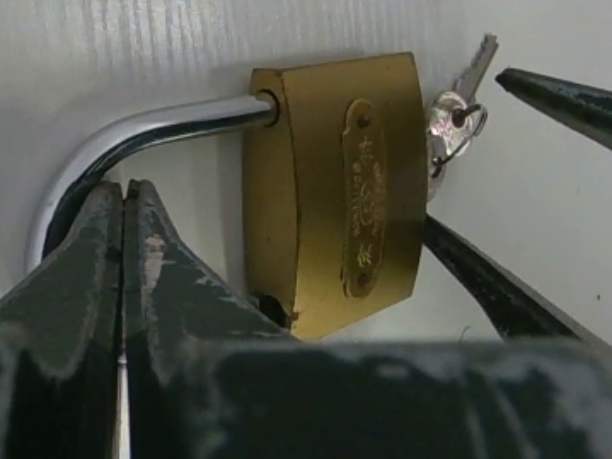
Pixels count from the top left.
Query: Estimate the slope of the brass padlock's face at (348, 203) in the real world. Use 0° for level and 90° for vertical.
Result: 4 degrees
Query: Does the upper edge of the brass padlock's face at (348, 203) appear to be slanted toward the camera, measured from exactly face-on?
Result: yes
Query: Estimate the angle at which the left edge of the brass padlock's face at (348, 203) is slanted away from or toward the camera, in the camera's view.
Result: toward the camera by 49 degrees
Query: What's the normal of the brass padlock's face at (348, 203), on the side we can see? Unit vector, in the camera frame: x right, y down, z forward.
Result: (0.71, 0.18, -0.68)
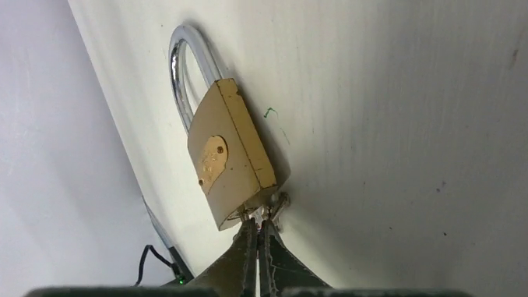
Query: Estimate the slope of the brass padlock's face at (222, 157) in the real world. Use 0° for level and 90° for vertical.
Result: 16 degrees
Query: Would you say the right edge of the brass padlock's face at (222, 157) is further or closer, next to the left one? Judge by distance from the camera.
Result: closer
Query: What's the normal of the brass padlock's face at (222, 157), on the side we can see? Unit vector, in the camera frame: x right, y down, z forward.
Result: (-0.79, 0.11, -0.61)
